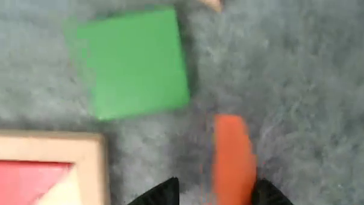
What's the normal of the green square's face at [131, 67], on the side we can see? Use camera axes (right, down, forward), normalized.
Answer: (-0.08, 0.14, -0.99)
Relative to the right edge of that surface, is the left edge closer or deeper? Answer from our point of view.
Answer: deeper
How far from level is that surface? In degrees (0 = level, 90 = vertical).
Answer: 3 degrees
